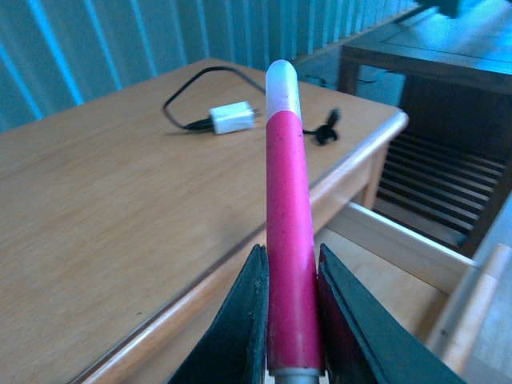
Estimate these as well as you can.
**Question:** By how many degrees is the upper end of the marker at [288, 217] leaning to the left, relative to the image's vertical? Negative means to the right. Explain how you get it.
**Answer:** Ends: upper [280, 60]; lower [297, 383]
Result: 3

